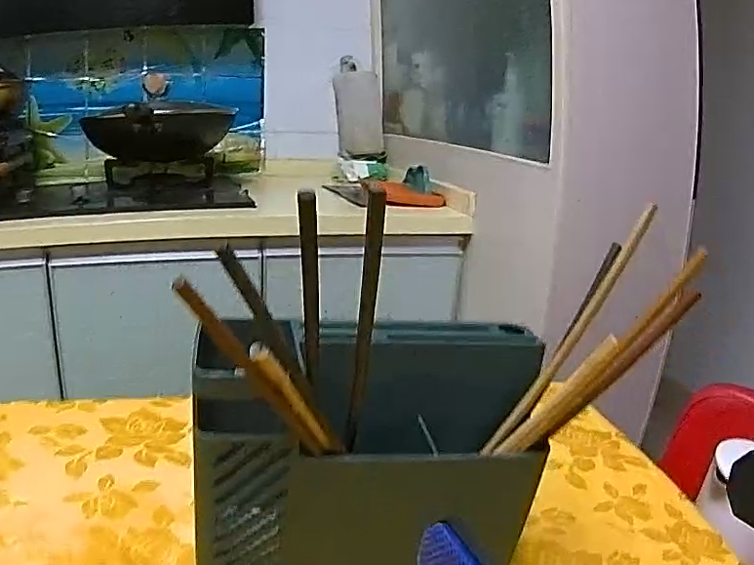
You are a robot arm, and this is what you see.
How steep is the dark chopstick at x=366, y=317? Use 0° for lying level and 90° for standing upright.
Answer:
76°.
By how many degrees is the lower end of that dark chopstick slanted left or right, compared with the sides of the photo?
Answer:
6° left.
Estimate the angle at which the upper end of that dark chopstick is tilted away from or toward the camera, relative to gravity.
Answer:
14° toward the camera.
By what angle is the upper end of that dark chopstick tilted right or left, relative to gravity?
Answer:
1° right.
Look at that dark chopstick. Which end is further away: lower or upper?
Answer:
The lower end.
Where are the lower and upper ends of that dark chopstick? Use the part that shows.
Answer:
x=348, y=452 and x=378, y=181
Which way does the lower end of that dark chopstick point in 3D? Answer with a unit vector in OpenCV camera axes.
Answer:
[-0.10, 0.86, 0.50]
